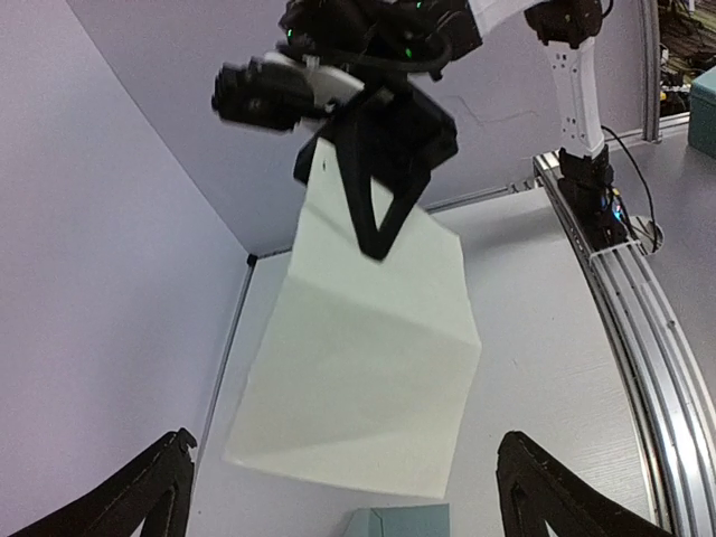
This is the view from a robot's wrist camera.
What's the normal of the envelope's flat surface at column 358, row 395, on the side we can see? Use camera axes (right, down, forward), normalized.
[0.44, 0.03, -0.90]
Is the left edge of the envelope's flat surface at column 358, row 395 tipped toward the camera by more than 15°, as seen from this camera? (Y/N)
Y
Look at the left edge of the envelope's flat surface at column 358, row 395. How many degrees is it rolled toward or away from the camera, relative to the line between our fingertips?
25° toward
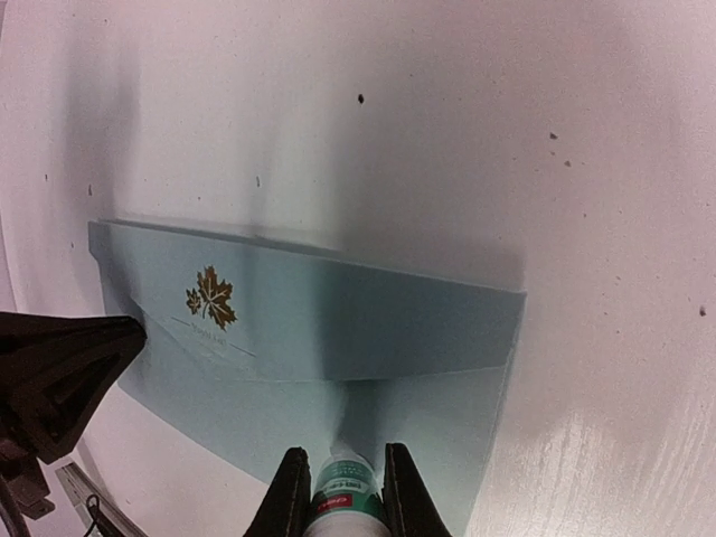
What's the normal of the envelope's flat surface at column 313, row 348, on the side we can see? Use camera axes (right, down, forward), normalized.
[-0.48, 0.21, -0.85]
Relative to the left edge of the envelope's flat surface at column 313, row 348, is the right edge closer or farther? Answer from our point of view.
Closer
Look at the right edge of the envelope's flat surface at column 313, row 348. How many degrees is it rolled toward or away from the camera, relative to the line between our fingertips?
30° toward
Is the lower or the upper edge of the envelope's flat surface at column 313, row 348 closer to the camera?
Upper
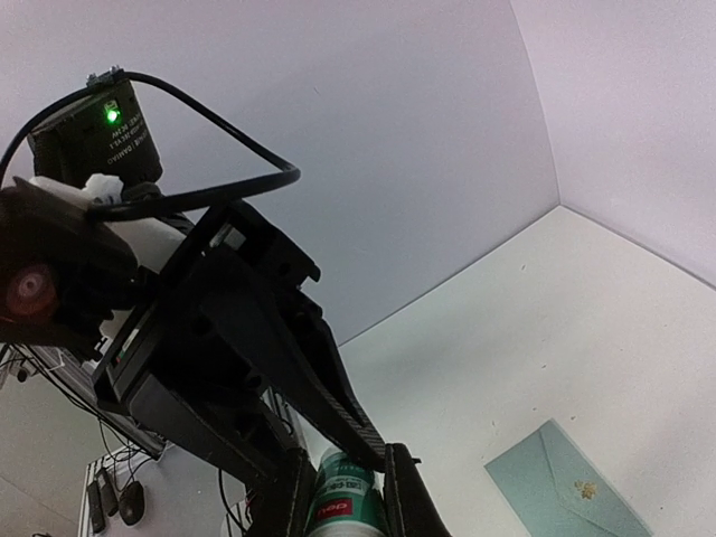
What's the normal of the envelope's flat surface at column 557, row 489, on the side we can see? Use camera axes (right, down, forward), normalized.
[-0.40, -0.74, -0.54]
